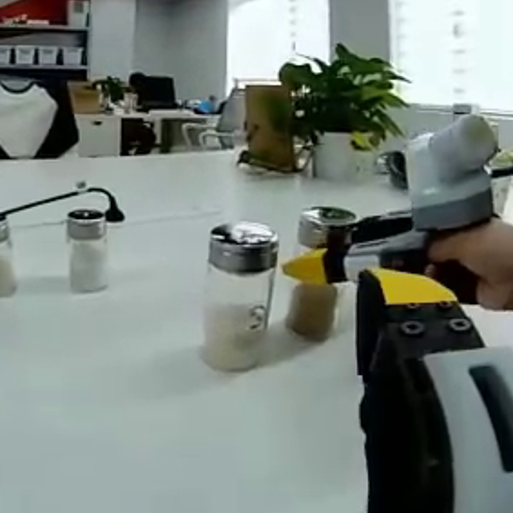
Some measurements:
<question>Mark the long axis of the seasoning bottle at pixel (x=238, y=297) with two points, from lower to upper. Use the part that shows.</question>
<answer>(x=232, y=371) and (x=242, y=222)</answer>
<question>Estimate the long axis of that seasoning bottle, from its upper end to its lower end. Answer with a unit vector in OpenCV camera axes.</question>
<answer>(-0.04, 0.93, 0.38)</answer>
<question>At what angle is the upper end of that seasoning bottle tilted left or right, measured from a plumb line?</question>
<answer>left by 3 degrees</answer>
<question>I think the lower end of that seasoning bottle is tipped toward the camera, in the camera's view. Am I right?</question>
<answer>no</answer>
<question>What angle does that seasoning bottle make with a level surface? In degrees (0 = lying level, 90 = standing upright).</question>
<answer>86 degrees</answer>
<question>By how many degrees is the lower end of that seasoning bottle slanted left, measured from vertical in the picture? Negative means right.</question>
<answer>4</answer>
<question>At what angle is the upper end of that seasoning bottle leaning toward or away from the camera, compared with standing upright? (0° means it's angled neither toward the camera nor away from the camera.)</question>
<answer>away by 3 degrees</answer>
